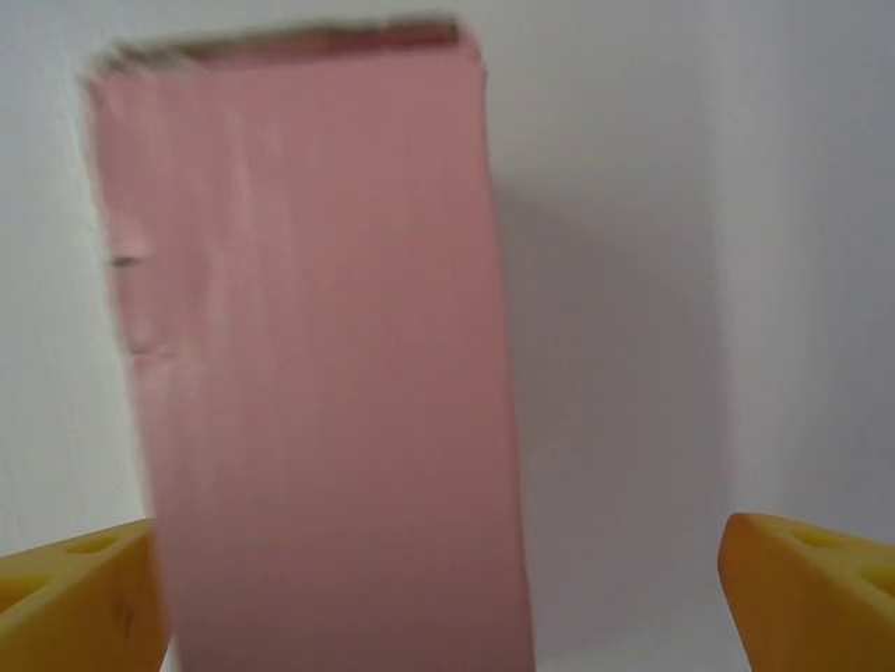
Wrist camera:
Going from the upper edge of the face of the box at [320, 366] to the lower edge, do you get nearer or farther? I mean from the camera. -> farther
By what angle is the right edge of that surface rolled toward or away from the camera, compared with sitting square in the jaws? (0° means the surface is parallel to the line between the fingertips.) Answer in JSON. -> {"direction": "away", "degrees": 2}
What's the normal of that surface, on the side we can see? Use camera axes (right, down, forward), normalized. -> [0.03, 0.11, -0.99]
